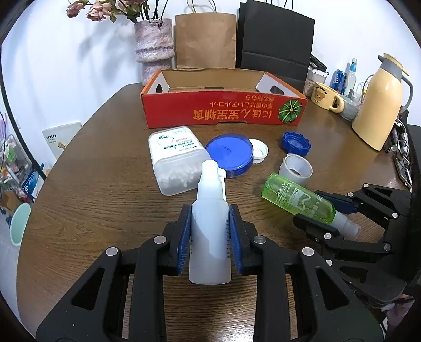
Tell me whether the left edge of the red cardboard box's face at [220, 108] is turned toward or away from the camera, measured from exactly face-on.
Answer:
toward
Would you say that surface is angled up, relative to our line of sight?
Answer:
no
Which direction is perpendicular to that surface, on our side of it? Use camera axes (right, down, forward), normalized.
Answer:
x=0.14, y=0.76, z=-0.63
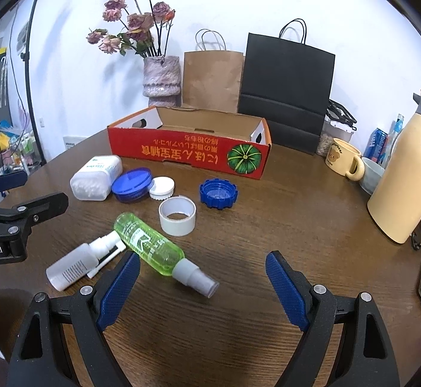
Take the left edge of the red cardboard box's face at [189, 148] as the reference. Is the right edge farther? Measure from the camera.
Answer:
no
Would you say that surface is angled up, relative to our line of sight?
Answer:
no
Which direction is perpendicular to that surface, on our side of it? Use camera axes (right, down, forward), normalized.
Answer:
x=-0.22, y=0.62, z=-0.75
